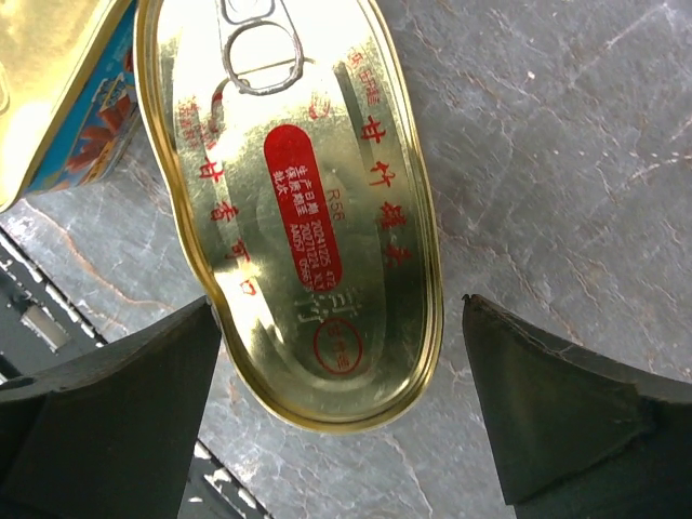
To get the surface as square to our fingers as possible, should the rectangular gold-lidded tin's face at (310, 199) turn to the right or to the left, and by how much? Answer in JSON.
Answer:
{"turn": "none", "degrees": 0}
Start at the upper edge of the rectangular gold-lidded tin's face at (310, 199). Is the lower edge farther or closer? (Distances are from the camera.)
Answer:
Farther.
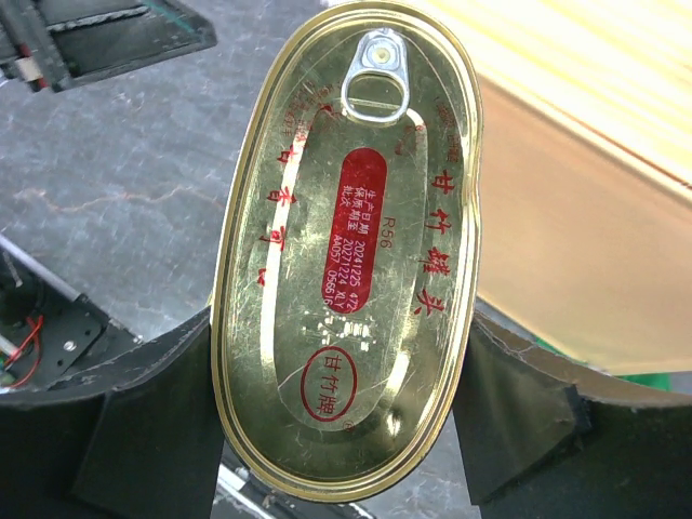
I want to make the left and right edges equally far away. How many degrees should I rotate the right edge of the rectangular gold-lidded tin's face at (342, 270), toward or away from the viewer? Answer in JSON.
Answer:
{"turn": "away", "degrees": 1}
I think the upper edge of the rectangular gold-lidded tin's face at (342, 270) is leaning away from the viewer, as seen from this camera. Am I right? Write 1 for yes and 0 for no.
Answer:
1
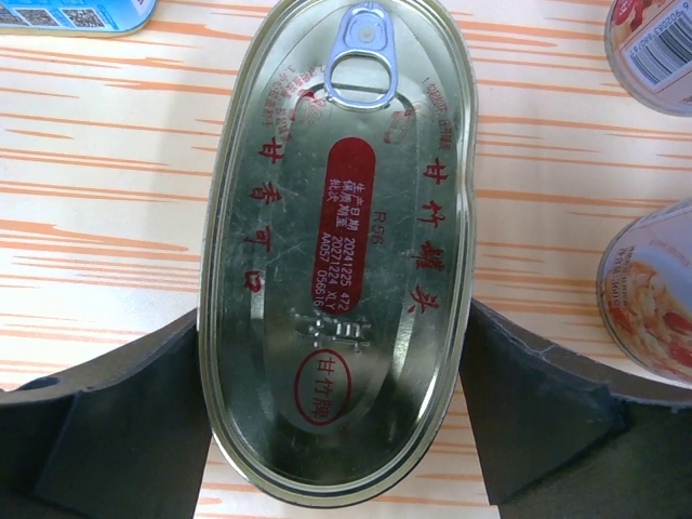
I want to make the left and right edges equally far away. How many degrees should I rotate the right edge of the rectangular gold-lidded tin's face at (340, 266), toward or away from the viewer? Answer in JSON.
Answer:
{"turn": "toward", "degrees": 1}
